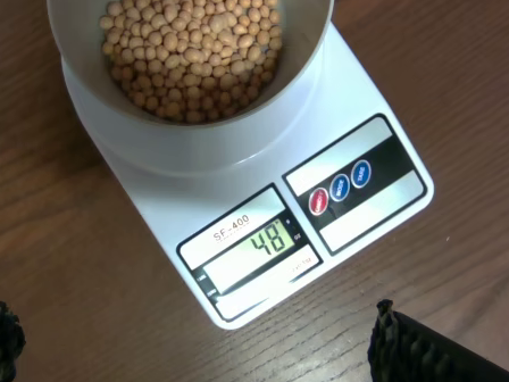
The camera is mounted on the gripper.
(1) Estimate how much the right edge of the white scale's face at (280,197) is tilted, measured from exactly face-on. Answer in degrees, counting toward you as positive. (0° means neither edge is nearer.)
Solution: -13
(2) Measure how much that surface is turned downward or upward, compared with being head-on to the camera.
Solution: Down by 3°.
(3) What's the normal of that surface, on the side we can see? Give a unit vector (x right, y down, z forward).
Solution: x=0.16, y=0.04, z=-0.99
